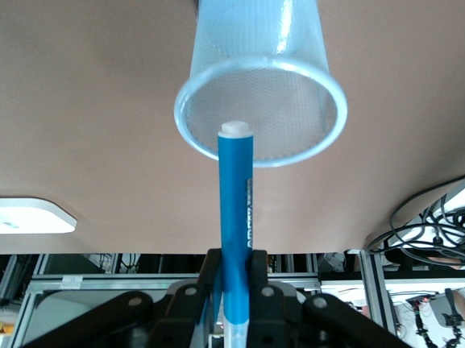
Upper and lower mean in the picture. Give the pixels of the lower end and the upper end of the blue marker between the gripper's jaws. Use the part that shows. 234,347 and 237,121
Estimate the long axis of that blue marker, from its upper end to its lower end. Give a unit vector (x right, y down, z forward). [-0.01, 0.94, 0.34]
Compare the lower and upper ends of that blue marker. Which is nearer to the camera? The upper end.
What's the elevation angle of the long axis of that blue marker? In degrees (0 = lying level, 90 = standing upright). 42 degrees.
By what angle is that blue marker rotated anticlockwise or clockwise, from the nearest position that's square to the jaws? 3 degrees clockwise.
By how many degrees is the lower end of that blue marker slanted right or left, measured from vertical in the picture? 1 degree left.
